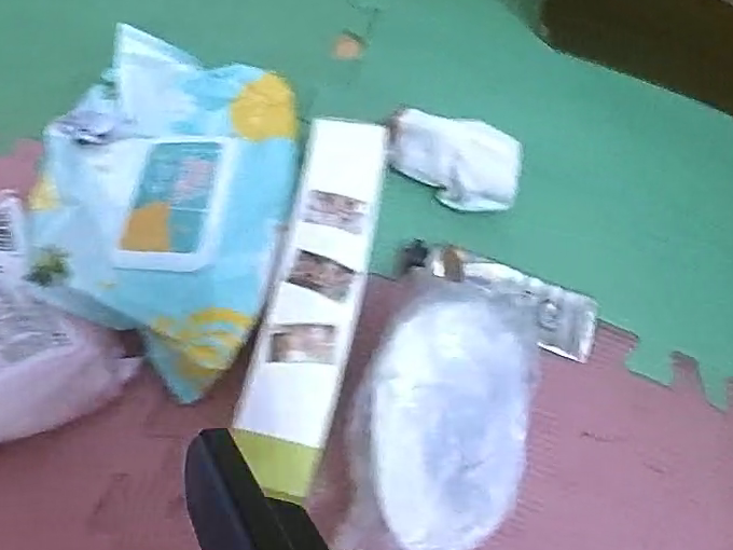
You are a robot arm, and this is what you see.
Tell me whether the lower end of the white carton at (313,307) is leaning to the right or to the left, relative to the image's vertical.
left
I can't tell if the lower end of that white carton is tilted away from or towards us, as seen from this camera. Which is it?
towards
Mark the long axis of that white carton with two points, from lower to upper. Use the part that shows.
(261,492) and (350,118)
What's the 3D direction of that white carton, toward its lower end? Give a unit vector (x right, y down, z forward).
[-0.17, 0.88, -0.45]
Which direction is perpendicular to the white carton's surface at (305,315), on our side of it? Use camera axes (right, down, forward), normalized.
[-0.04, -0.46, -0.88]
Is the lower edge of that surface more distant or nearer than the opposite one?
nearer
